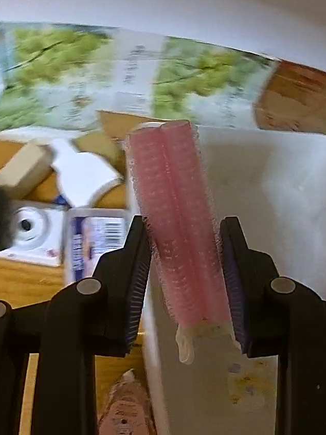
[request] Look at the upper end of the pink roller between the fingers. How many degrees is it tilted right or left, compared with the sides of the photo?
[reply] 11° left
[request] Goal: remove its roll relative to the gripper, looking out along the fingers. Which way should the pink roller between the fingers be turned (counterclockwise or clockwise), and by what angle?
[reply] turn it 12° clockwise
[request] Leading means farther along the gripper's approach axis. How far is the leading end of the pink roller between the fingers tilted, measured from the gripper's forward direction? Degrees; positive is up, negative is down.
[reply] 72
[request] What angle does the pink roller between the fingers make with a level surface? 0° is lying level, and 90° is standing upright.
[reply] 33°
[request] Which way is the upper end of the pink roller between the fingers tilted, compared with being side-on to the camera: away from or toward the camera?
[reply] toward
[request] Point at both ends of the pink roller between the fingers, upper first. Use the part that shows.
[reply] <159, 124> and <202, 335>
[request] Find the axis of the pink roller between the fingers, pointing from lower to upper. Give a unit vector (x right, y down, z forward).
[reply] [-0.19, -0.97, -0.16]
